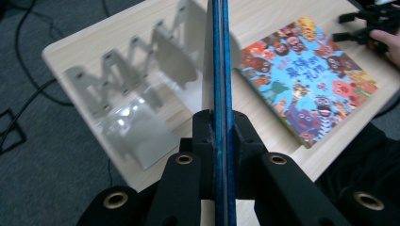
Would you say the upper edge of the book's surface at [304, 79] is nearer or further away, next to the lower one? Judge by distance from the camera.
Further away.
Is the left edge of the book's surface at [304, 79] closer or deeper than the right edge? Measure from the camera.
Closer.
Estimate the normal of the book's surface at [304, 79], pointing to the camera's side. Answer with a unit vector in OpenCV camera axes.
(0.12, -0.37, -0.92)
